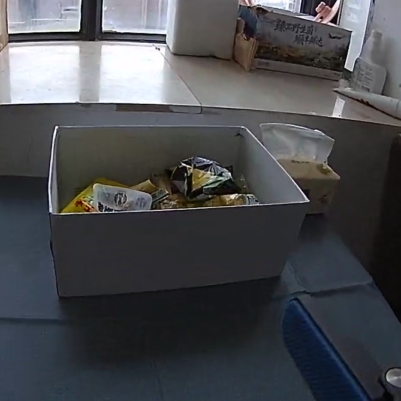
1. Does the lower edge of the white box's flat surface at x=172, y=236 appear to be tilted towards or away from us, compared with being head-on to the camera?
away from us
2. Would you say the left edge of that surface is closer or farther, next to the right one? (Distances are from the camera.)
closer
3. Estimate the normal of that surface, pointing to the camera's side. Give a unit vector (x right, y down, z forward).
x=0.29, y=0.57, z=-0.77
